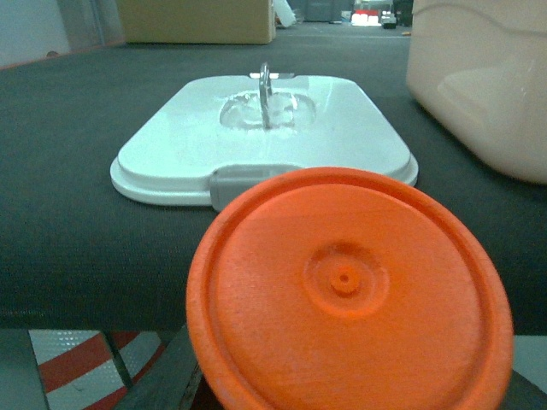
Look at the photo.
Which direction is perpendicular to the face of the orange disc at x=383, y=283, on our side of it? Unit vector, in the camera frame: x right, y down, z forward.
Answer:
(0.01, -0.32, -0.95)
